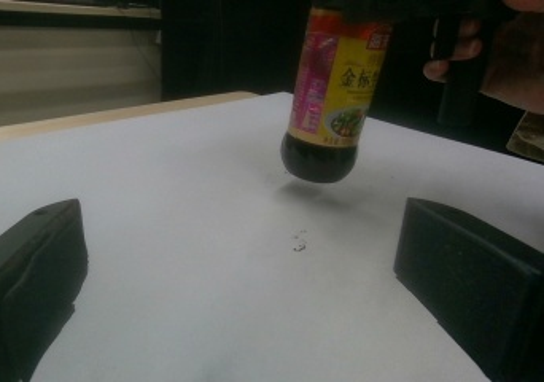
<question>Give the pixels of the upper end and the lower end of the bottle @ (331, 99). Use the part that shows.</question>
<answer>(355, 4) and (310, 181)</answer>
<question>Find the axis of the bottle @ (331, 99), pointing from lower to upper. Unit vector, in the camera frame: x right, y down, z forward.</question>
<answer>[0.18, -0.89, -0.43]</answer>
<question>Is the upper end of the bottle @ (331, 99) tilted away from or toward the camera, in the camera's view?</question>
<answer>Toward</answer>
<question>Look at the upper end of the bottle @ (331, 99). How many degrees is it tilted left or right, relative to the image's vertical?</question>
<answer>14 degrees right</answer>
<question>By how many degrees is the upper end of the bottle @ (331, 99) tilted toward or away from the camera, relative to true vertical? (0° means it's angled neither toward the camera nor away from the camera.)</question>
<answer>3 degrees away</answer>
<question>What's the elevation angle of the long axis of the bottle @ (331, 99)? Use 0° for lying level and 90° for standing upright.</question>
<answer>87 degrees</answer>
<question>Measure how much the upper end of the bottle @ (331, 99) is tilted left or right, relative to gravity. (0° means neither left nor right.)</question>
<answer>2 degrees left</answer>
